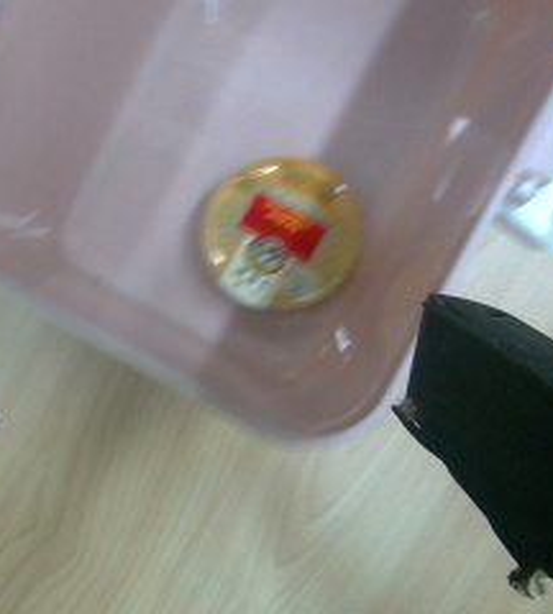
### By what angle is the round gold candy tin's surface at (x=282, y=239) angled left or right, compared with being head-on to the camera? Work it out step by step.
Normal (right, down, forward): [0.09, -0.01, -1.00]
Result: right by 5 degrees

